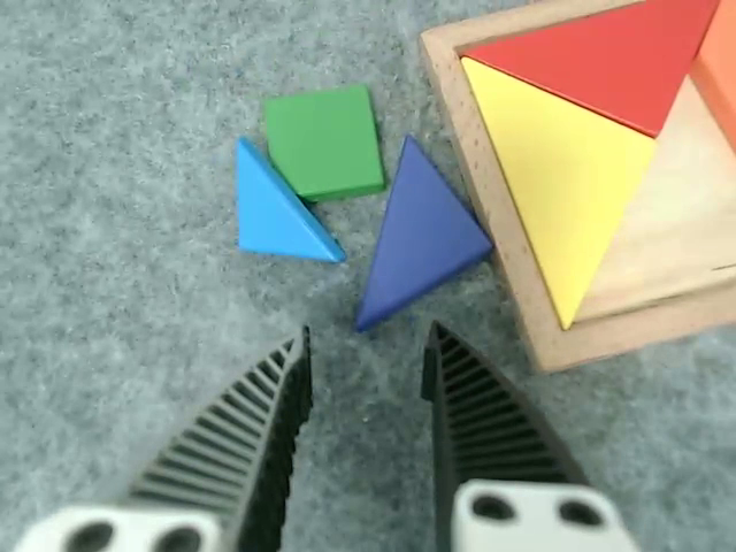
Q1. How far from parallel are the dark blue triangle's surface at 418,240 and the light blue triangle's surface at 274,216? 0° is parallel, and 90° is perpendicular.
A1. 28 degrees

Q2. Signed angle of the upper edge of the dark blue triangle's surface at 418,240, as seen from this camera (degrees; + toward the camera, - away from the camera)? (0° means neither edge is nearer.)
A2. -21

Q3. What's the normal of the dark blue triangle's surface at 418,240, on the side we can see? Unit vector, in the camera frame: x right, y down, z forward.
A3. x=-0.10, y=-0.30, z=-0.95

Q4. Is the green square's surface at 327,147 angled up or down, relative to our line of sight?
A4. up

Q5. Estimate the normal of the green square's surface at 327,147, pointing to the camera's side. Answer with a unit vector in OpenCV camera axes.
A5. x=-0.04, y=-0.21, z=-0.98

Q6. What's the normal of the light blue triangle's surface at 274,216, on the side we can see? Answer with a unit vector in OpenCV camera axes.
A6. x=-0.27, y=0.15, z=-0.95

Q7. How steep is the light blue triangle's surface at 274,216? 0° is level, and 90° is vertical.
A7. 27 degrees

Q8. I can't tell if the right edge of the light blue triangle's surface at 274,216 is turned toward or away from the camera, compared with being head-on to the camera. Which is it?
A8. toward

